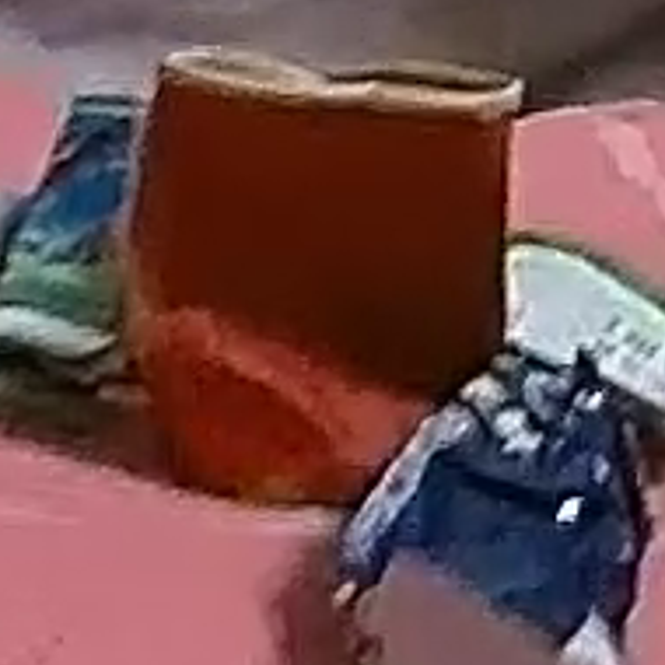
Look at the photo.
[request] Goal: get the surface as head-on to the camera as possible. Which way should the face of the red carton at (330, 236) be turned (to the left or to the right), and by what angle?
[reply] Turn it to the left by 8°
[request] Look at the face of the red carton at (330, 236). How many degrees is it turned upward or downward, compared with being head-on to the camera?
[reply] Downward by 35°
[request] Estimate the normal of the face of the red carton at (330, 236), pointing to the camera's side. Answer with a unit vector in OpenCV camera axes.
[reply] [0.12, 0.60, -0.79]
